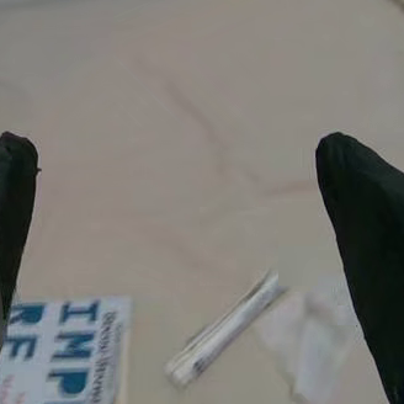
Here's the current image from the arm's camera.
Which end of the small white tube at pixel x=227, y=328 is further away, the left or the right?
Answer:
the right end
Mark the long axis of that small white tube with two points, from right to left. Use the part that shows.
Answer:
x=280, y=278 and x=171, y=380
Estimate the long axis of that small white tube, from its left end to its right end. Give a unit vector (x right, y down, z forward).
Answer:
(0.73, -0.58, 0.35)
